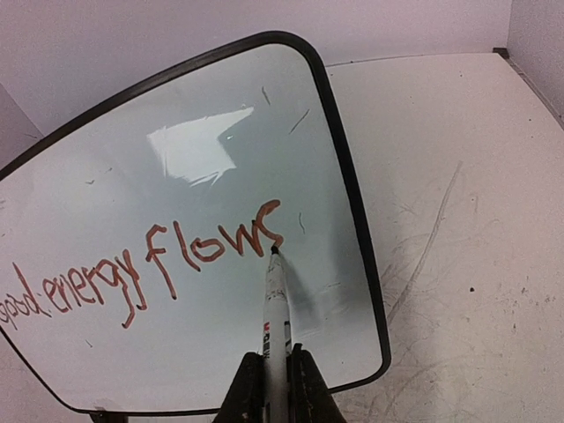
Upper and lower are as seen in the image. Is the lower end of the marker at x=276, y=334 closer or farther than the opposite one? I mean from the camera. closer
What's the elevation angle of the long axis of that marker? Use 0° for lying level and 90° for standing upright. 31°
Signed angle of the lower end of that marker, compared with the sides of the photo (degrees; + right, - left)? 1
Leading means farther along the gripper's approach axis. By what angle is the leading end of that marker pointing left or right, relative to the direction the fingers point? 0°
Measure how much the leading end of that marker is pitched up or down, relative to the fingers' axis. down by 6°
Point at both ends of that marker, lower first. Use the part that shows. x=277, y=422 and x=275, y=246
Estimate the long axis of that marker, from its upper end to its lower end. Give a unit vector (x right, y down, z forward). [0.03, 0.34, -0.94]
